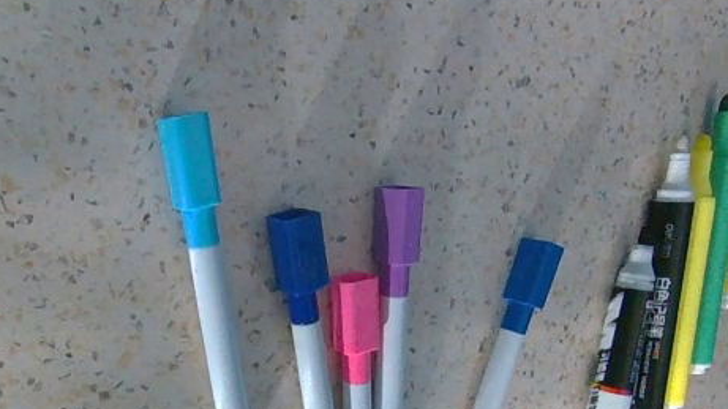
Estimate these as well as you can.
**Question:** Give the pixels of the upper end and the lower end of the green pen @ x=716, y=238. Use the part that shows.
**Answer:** x=726, y=95 and x=706, y=374

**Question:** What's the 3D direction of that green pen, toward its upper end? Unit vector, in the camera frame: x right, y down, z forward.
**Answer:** [-0.04, -1.00, -0.05]

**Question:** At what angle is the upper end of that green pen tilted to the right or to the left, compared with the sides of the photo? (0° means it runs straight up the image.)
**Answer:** To the right by 4 deg.

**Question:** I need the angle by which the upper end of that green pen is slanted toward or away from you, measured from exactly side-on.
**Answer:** Toward me by 6 deg.

